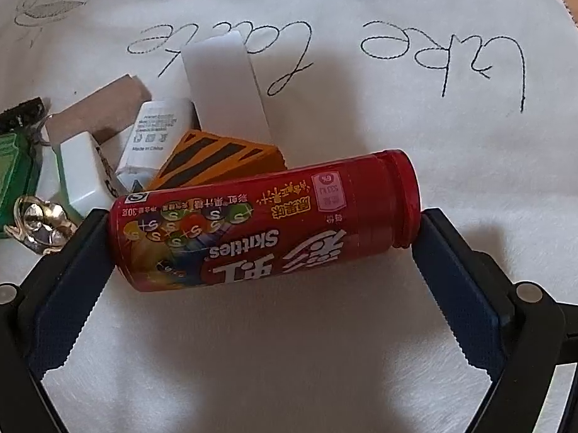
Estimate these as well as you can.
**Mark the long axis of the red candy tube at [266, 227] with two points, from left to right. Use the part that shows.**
[111, 252] and [419, 189]

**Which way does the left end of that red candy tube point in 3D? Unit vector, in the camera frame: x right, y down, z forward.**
x=-0.98, y=0.21, z=-0.05

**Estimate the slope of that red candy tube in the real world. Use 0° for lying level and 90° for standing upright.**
5°

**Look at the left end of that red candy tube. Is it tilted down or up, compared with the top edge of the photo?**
Down

